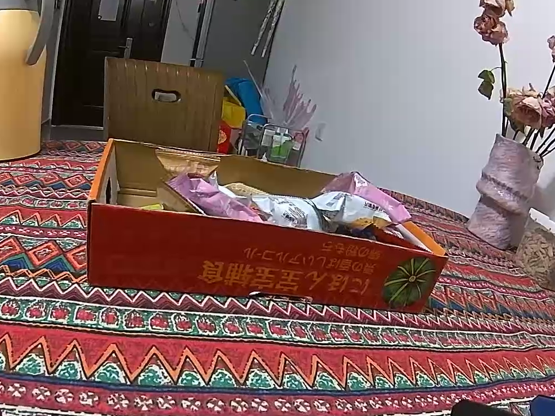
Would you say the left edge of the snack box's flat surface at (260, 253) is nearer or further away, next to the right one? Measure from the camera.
nearer
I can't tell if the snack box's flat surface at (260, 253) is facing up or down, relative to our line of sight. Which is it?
down
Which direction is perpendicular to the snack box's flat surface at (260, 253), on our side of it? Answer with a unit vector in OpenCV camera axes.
(0.27, 0.42, -0.86)
